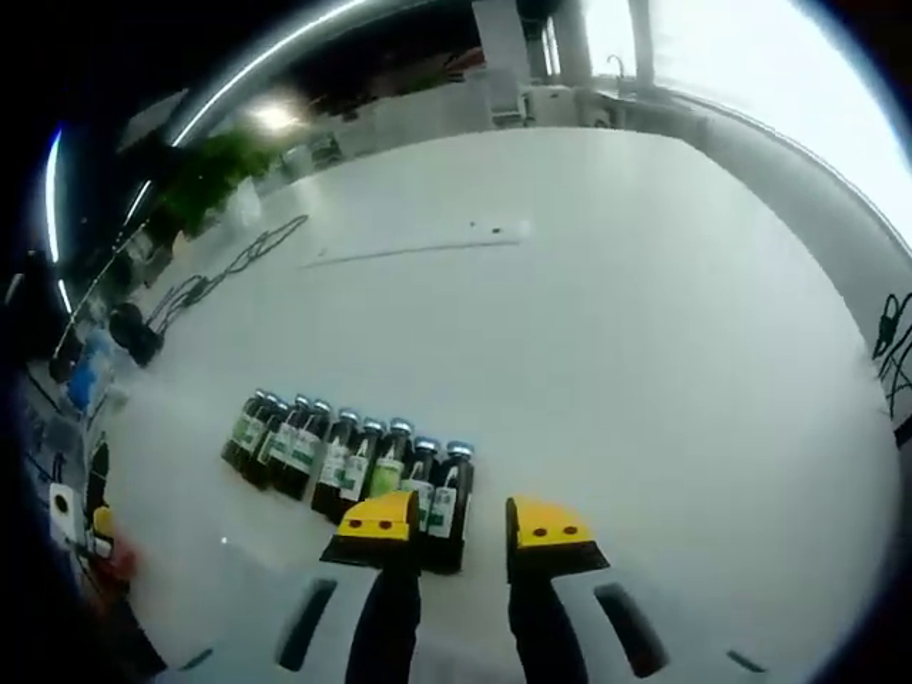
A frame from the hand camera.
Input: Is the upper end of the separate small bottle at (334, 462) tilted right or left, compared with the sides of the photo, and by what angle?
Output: 15 degrees right
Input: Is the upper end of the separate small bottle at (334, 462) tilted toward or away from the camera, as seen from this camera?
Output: away
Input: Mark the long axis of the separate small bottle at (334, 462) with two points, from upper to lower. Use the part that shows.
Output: (350, 409) and (321, 516)
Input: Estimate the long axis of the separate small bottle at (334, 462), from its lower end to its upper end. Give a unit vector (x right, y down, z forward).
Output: (0.15, -0.78, 0.61)
